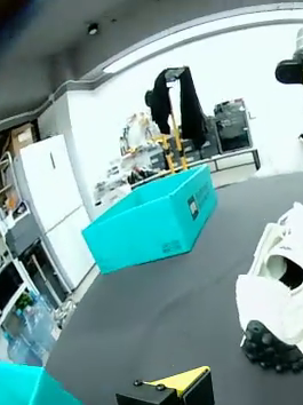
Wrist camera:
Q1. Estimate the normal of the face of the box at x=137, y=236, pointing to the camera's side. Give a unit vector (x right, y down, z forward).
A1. x=-0.40, y=0.33, z=-0.86

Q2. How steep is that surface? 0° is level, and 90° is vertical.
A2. 89°

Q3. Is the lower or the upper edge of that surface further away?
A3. lower

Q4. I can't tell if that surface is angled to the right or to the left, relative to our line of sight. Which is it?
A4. left

